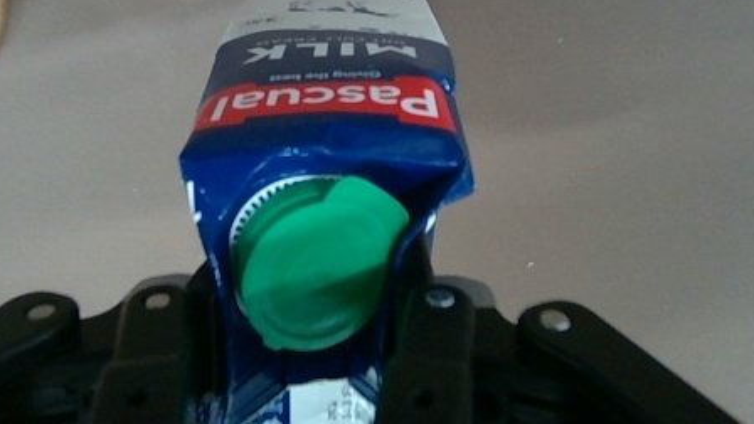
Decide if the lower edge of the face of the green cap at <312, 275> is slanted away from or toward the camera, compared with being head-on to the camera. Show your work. Normal (right, down, forward): x=0.12, y=0.35, z=-0.93
Result: Away
